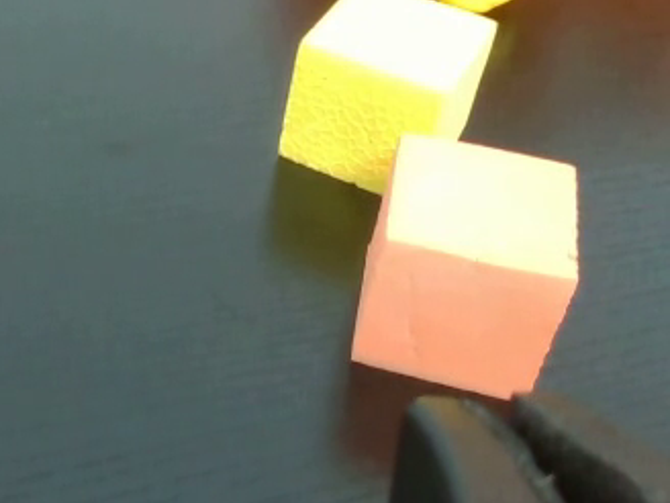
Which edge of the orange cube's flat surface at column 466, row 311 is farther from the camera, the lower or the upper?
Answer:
lower
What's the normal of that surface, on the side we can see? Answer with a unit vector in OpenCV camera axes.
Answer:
x=-0.17, y=0.60, z=-0.78
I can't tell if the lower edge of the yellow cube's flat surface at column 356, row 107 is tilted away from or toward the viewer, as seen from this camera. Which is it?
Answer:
away
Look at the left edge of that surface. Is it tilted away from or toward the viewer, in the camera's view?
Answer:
away
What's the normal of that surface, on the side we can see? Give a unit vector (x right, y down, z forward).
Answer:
x=-0.40, y=0.55, z=-0.73
